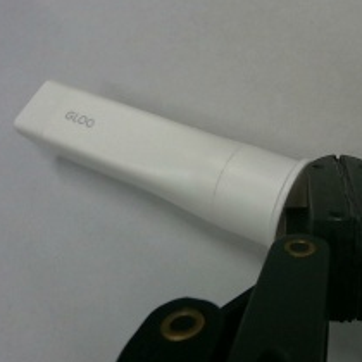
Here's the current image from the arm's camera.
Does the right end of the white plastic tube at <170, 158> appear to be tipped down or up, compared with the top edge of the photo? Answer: down
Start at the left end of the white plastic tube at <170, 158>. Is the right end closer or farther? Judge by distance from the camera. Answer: closer
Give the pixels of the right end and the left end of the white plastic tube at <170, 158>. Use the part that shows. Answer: <288, 205> and <24, 100>
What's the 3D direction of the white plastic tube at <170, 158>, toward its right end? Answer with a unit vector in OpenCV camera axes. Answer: [0.77, 0.34, -0.53]
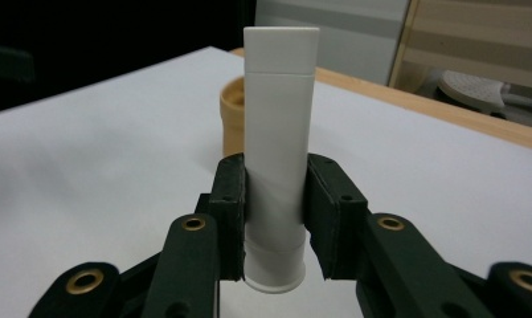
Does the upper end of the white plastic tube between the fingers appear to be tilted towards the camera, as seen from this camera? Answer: yes
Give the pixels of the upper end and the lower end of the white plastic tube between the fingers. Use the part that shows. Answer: <283, 27> and <271, 292>
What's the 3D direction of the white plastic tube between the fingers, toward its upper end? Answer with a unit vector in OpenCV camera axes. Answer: [0.03, -0.95, -0.32]
